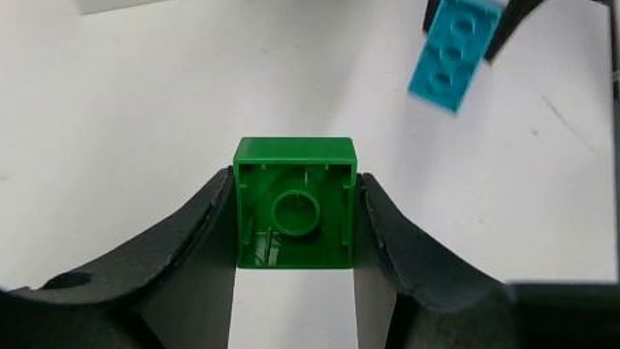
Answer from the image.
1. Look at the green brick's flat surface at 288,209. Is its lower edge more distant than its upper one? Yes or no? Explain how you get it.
Normal (right, down, forward): x=0.07, y=0.25, z=-0.96
Result: Yes.
